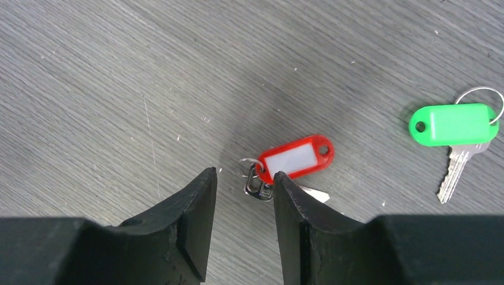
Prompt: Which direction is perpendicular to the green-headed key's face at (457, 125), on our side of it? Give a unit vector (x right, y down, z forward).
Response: (-0.01, -0.01, -1.00)

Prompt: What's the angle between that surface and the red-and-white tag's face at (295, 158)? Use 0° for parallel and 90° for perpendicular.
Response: 7 deg

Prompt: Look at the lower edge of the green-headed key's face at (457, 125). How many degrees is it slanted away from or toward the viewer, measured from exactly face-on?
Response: toward by 5 deg

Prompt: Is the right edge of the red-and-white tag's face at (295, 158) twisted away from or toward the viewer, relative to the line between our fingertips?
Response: toward

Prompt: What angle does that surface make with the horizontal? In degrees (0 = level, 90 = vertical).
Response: 6 deg

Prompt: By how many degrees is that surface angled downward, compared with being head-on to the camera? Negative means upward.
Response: 6

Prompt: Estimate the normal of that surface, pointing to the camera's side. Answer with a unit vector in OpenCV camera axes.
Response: (-0.13, 0.04, -0.99)

